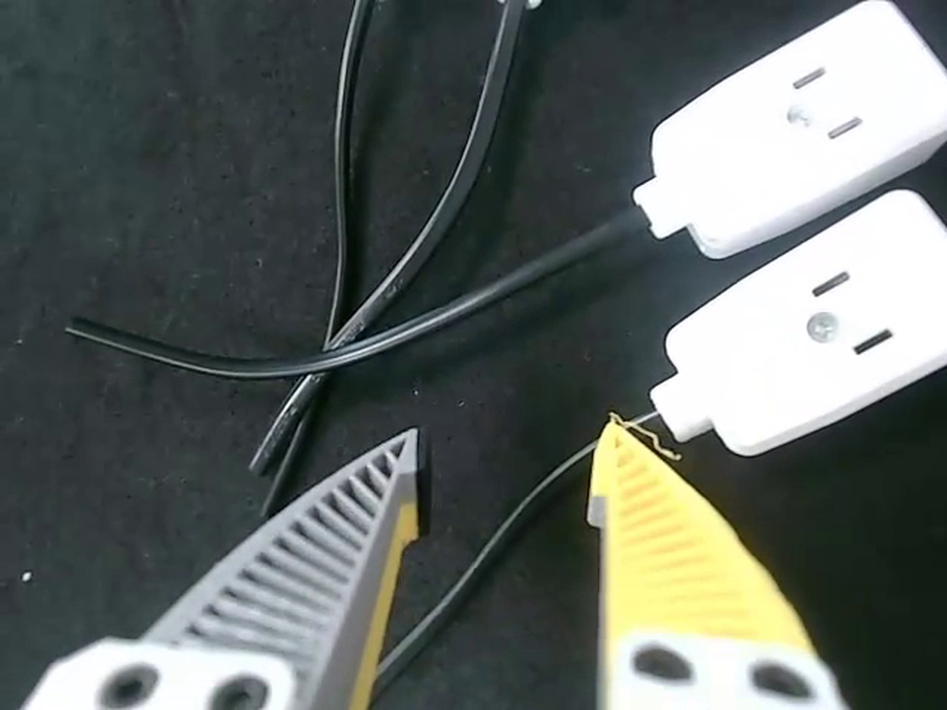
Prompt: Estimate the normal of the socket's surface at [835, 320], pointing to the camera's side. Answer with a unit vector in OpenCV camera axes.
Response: x=-0.30, y=-0.12, z=-0.95

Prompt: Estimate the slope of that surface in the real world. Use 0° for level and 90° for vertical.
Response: 4 deg

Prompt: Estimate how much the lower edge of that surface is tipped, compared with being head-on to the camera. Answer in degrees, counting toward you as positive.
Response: 10

